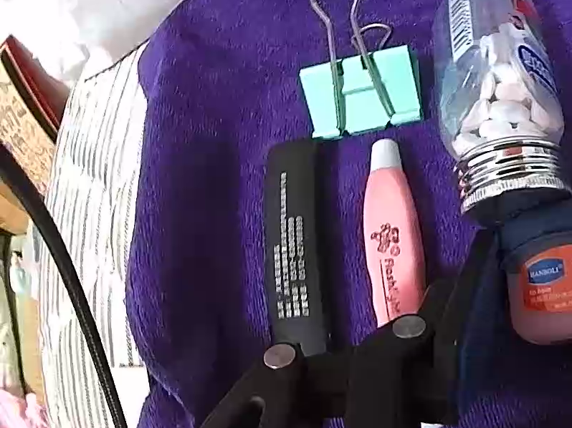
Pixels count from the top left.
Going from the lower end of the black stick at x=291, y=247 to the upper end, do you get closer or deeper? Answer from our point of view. Deeper.
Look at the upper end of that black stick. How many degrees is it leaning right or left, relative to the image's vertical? 3° left.
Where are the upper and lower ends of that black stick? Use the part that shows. x=292, y=137 and x=301, y=355
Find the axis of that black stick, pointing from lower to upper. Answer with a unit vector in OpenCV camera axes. (0.02, -0.93, 0.37)
